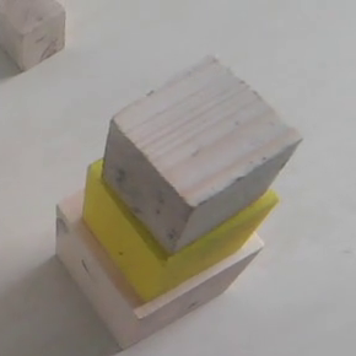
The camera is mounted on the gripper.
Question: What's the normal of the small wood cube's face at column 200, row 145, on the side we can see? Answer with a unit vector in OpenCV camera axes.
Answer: [0.16, -0.48, -0.86]

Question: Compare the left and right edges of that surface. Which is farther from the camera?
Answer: The right edge

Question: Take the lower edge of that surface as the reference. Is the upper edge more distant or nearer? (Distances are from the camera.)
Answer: More distant

